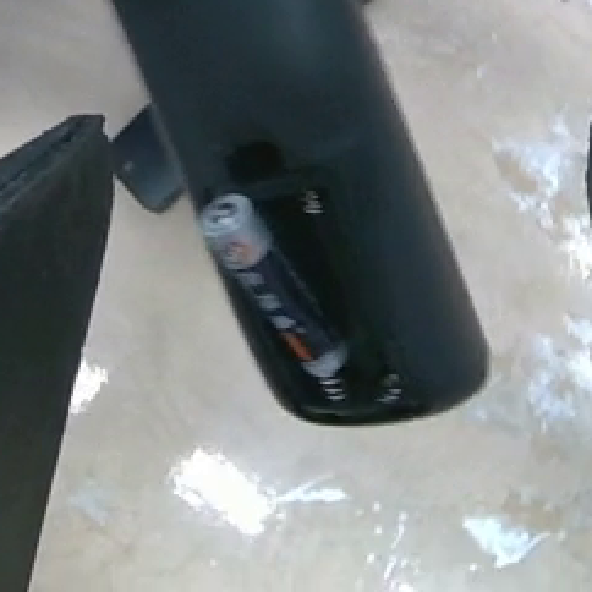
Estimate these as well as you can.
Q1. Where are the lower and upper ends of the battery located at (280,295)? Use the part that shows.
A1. (350,394) and (212,200)

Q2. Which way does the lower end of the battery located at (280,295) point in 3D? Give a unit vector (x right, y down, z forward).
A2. (0.50, 0.69, 0.52)

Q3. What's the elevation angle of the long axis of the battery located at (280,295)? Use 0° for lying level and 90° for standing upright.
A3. 43 degrees.

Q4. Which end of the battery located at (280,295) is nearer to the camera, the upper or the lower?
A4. The upper end.

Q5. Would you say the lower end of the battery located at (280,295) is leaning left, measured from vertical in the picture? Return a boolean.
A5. False

